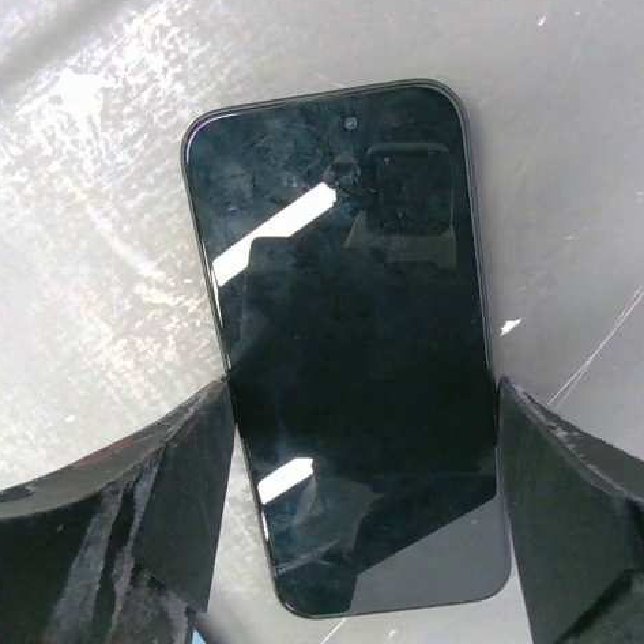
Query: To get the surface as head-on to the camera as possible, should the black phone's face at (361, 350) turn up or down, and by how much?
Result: turn it up by 16°
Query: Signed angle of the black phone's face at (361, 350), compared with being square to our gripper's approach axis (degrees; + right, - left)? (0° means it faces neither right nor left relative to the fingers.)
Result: 0
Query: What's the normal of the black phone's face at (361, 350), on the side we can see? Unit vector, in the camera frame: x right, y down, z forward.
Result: x=-0.11, y=0.22, z=-0.97
